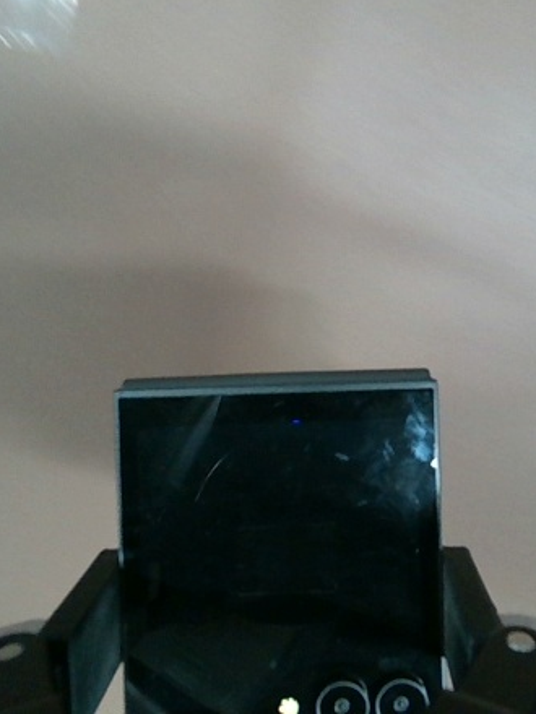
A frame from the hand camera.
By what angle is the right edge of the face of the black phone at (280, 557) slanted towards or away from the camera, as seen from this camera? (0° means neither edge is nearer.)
Towards by 2°.
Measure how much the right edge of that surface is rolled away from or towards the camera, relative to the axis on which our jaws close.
Away by 2°.
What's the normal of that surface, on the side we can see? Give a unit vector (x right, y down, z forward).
[-0.06, 0.03, -1.00]
